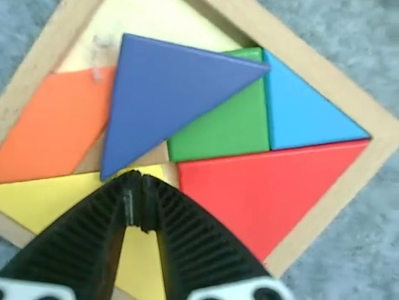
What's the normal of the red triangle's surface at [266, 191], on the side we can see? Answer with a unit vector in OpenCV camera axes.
(0.12, 0.31, -0.94)
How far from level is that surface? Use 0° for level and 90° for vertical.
1 degree
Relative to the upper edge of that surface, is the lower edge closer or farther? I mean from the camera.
farther
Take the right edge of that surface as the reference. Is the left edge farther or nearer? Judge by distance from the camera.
nearer
